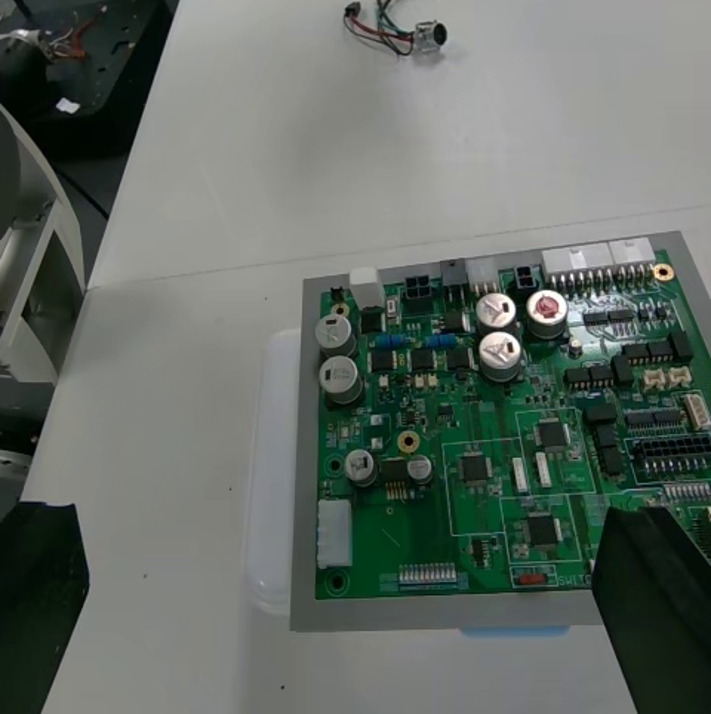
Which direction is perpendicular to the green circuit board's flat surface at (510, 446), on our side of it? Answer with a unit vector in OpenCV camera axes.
(-0.21, -0.40, -0.89)
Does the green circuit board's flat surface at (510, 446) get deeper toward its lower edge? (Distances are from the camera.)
no
